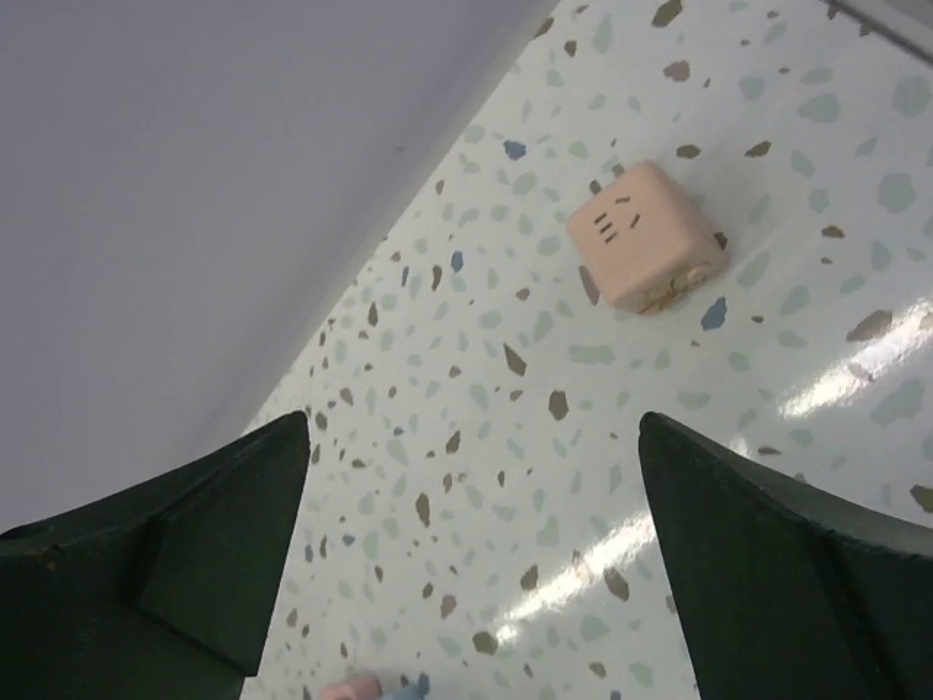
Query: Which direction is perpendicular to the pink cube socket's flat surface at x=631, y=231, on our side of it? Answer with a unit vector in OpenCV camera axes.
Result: (-0.60, -0.05, -0.80)
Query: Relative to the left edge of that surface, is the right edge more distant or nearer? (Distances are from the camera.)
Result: nearer
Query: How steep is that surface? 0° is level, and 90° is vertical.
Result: 2 degrees
